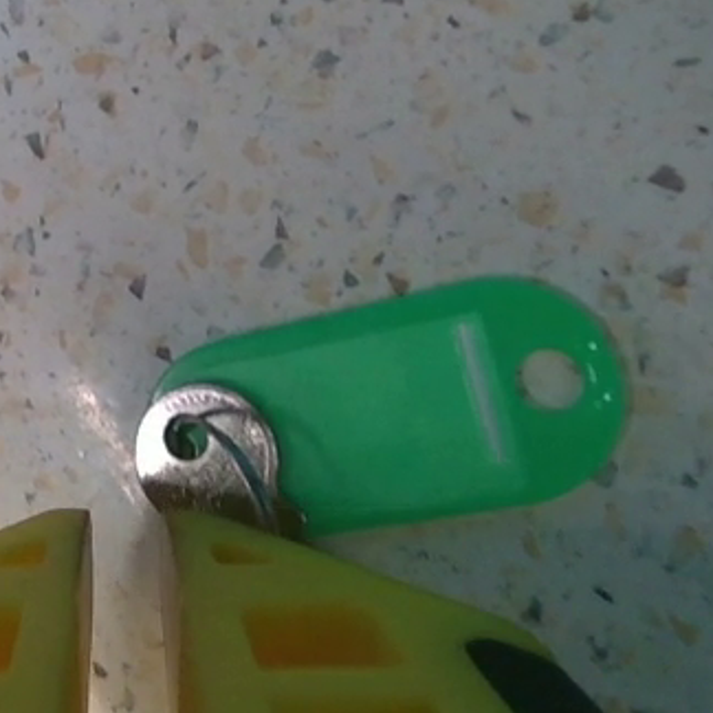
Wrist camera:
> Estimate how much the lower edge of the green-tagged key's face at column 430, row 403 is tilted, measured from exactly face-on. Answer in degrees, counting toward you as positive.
-6
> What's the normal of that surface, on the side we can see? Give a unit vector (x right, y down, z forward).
x=-0.14, y=0.06, z=-0.99
